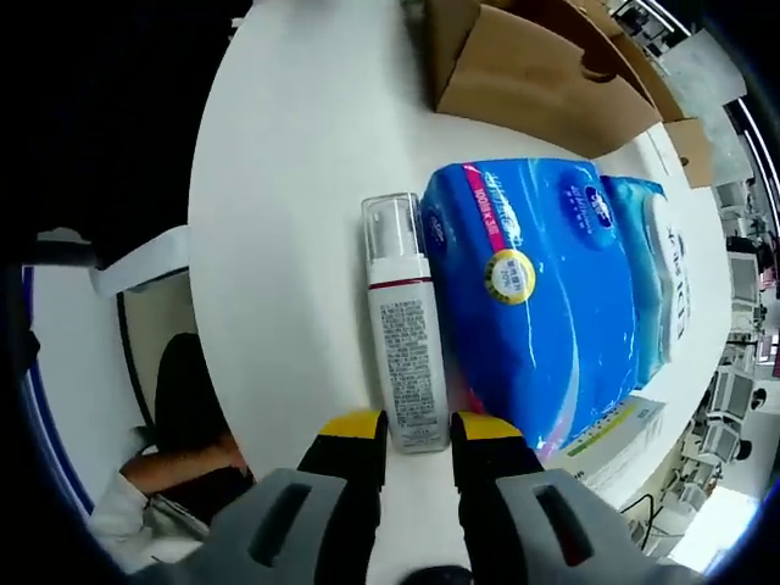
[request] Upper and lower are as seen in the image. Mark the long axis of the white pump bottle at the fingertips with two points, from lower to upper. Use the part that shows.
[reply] column 424, row 453 and column 386, row 194
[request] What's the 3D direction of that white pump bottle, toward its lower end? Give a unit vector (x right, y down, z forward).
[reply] [0.14, 0.99, -0.05]
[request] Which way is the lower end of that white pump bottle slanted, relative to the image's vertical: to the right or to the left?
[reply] to the right
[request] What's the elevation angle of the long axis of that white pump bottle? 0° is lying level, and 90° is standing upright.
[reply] 1 degree
